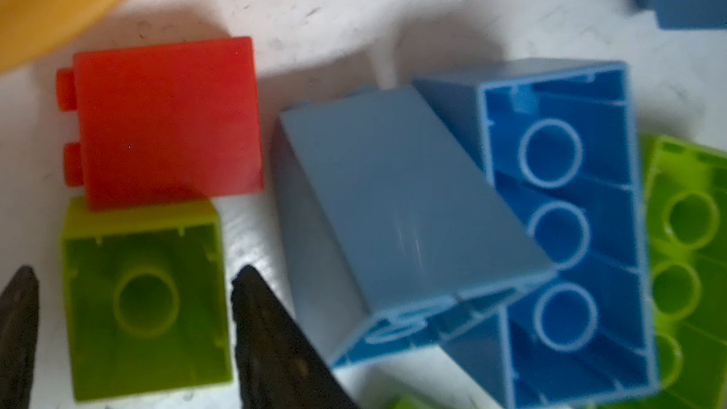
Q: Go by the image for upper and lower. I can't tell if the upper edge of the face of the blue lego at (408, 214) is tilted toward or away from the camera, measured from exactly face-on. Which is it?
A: Away.
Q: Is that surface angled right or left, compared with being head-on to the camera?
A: Right.
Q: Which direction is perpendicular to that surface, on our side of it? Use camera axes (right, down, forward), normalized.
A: [0.27, -0.47, -0.84]
